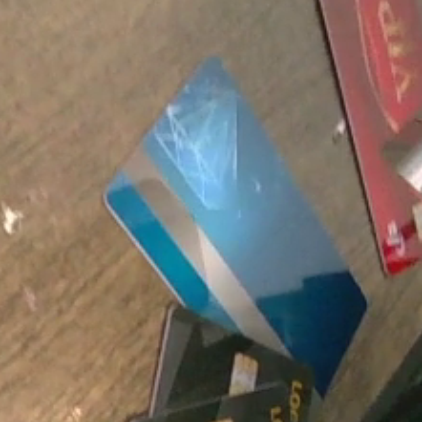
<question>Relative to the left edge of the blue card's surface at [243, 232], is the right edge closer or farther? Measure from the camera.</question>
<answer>farther</answer>
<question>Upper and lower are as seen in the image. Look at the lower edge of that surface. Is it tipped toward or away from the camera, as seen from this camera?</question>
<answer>toward</answer>
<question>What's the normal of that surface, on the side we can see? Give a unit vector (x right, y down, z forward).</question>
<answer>(0.74, -0.20, -0.65)</answer>
